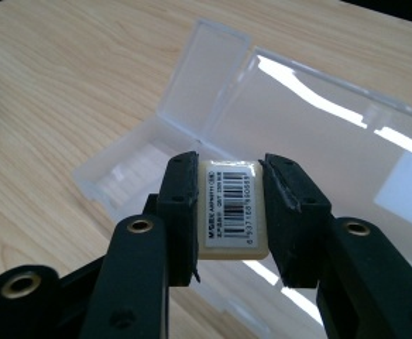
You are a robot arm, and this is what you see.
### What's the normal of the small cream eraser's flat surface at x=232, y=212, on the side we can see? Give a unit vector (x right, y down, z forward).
(0.05, -0.48, -0.88)

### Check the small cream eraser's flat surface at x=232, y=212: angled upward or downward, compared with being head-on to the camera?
up

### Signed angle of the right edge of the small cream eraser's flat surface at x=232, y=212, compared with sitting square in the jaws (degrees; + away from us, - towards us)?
2

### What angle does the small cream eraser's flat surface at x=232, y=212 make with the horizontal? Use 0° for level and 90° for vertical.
11 deg

